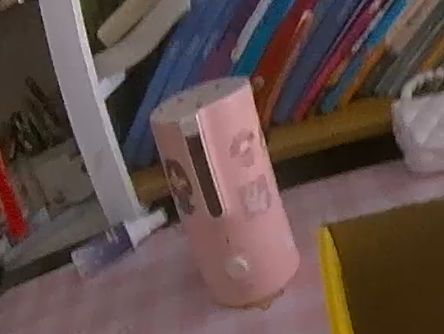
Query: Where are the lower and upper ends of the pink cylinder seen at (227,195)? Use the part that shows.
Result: (263,302) and (198,85)
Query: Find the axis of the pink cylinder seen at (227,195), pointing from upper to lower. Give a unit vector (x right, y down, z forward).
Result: x=0.29, y=0.89, z=0.34
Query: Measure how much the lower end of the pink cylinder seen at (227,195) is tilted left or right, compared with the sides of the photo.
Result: 17 deg right
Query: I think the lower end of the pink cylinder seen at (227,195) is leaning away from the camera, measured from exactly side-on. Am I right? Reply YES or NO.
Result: YES
